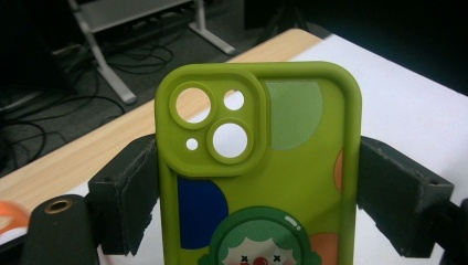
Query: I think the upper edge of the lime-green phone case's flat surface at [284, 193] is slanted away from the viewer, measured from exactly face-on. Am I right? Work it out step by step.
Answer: Normal (right, down, forward): x=0.01, y=0.12, z=-0.99
Result: No.
